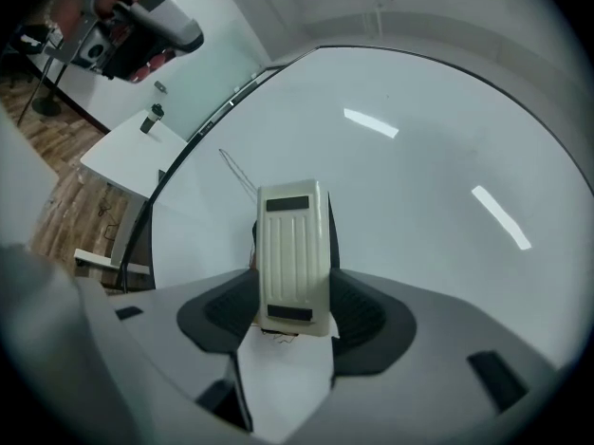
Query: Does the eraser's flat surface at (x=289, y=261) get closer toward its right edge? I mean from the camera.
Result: Yep
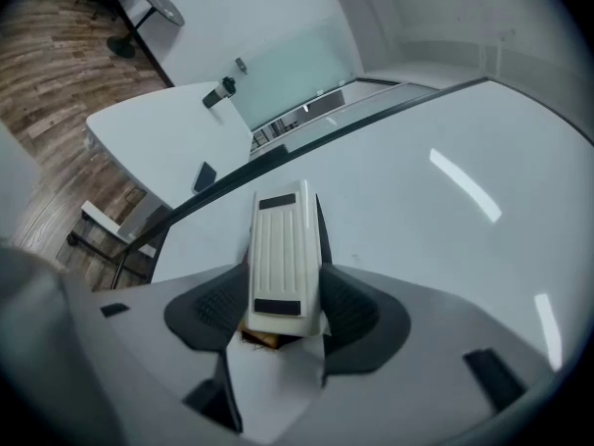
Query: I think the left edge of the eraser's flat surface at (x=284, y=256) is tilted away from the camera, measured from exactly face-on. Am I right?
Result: Yep
